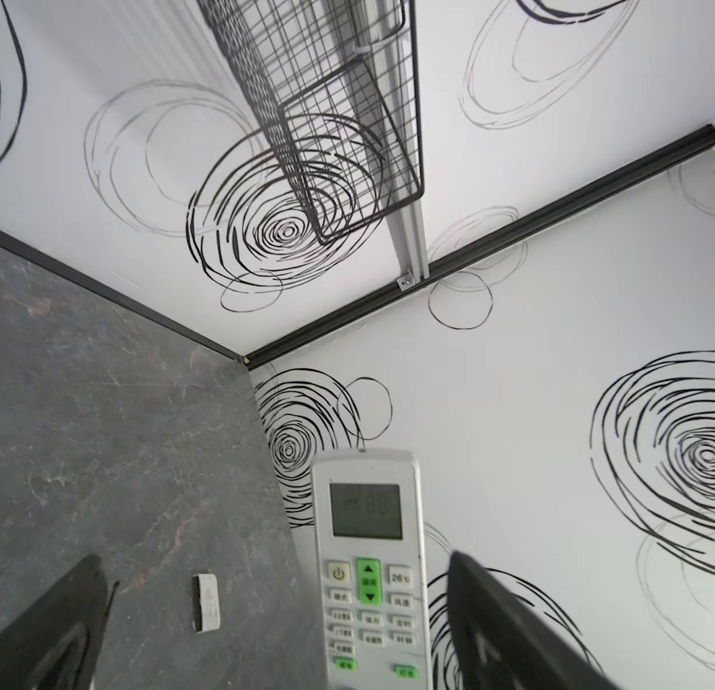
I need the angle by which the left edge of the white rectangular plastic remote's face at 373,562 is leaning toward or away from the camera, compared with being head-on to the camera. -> 5 degrees away
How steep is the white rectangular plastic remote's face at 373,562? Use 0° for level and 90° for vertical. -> 89 degrees
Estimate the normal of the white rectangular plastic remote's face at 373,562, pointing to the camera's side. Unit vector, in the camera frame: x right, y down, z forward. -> [-0.09, 0.07, -0.99]
